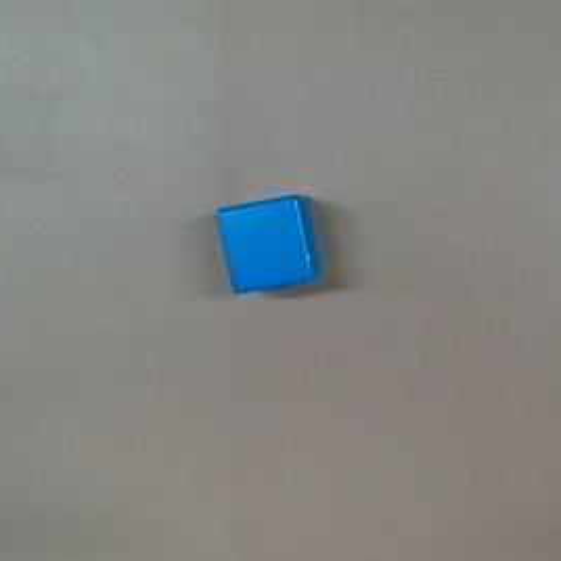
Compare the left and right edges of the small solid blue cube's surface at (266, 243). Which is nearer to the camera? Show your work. Normal (right, down, forward): x=-0.18, y=0.12, z=-0.97
Result: right
